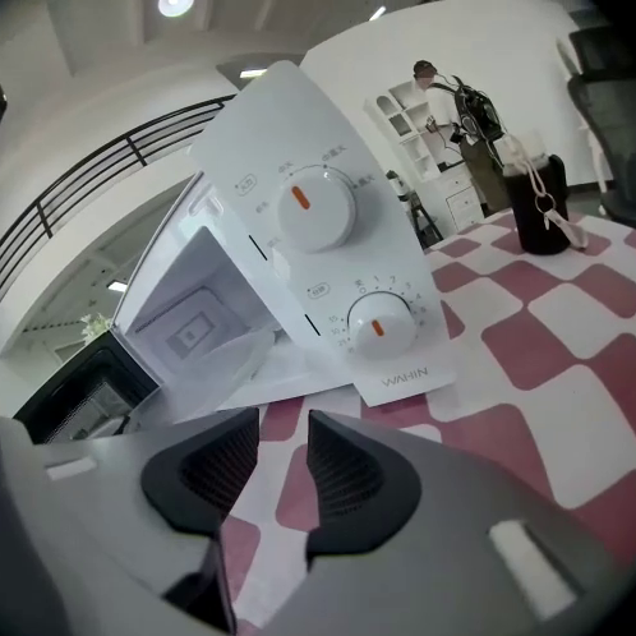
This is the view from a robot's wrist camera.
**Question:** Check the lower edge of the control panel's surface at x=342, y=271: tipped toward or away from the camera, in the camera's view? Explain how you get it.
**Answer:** Normal (right, down, forward): x=-0.12, y=0.50, z=-0.86
Result: away

